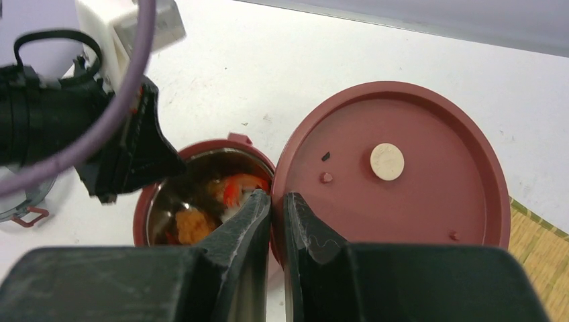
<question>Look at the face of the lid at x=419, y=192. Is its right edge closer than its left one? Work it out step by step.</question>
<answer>Normal (right, down, forward): (0.11, -0.10, -0.99)
Result: no</answer>
